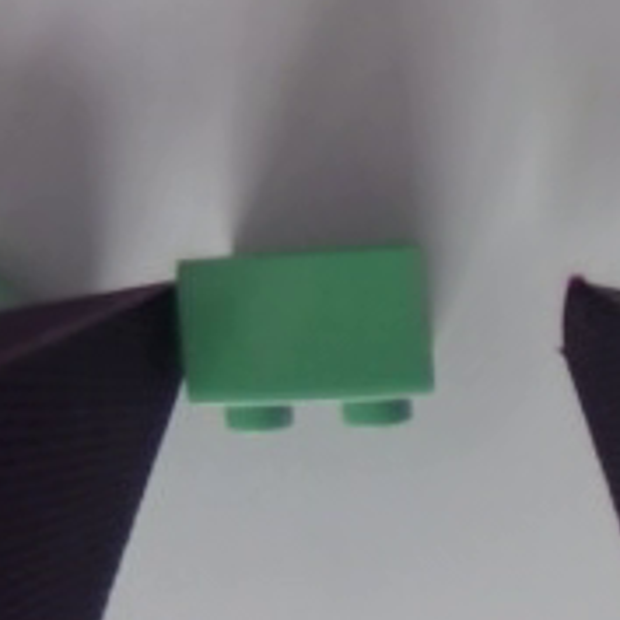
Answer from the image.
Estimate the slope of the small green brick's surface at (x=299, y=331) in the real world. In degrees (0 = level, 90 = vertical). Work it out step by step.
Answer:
Normal (right, down, forward): x=-0.13, y=0.08, z=-0.99
Up: x=-0.13, y=0.09, z=-0.99
Result: 1 degree
